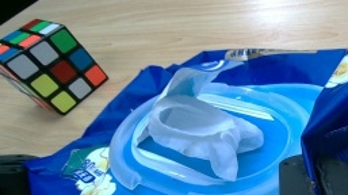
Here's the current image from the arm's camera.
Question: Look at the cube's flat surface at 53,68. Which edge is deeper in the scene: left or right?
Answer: Right

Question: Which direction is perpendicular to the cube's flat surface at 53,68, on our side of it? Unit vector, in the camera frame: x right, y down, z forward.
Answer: (0.53, 0.12, -0.84)

